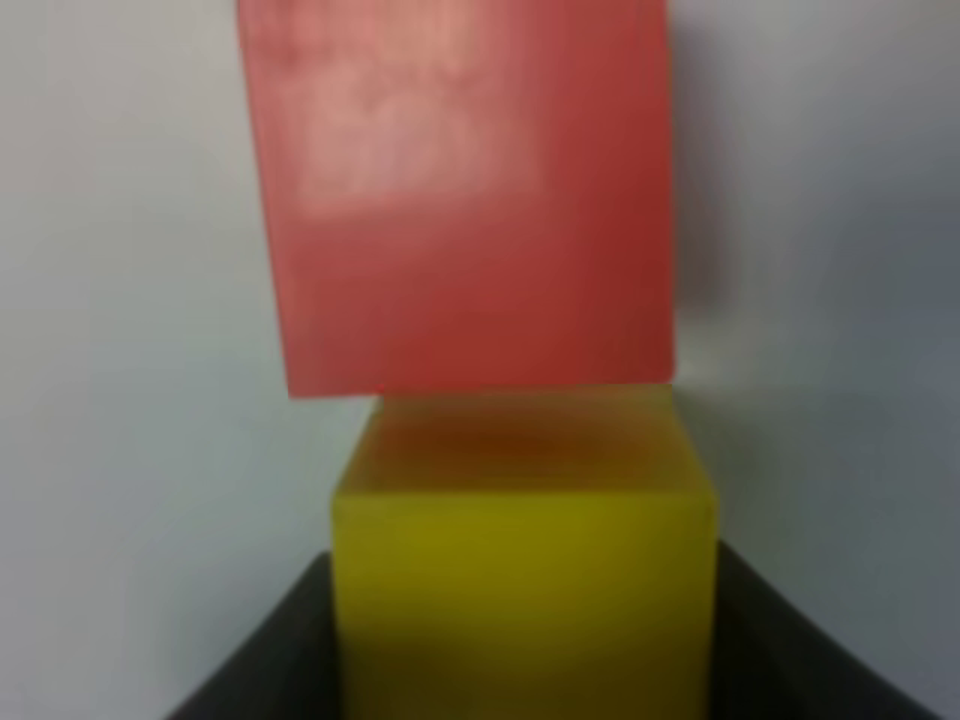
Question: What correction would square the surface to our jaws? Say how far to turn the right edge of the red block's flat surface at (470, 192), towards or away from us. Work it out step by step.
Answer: Normal (right, down, forward): [-0.08, 0.30, -0.95]
Line between the fingertips: [1.00, 0.01, 0.03]
Result: turn it away from us by 6°

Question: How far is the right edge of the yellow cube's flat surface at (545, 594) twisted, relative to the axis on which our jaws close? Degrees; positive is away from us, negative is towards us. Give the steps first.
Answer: Normal (right, down, forward): [-0.02, 0.18, -0.98]
Line between the fingertips: [1.00, 0.01, 0.03]
Result: -3

